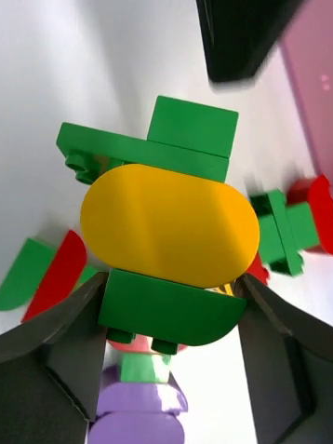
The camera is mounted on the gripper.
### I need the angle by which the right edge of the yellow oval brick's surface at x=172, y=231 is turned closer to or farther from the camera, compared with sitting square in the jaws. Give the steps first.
Normal (right, down, forward): [0.00, -0.20, -0.98]
Line between the fingertips: [1.00, -0.01, -0.03]
Result: 2° farther from the camera

